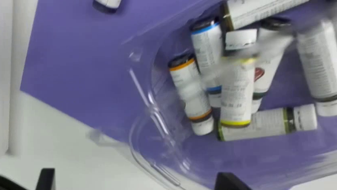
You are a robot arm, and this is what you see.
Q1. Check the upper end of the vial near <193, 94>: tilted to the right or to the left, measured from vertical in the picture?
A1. left

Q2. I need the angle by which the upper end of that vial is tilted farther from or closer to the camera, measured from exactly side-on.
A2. closer by 23 degrees

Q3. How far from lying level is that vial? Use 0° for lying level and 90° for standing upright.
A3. 2 degrees

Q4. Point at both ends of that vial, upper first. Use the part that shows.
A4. <178, 55> and <207, 133>

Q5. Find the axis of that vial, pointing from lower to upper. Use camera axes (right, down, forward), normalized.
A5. (-0.35, -0.86, -0.36)

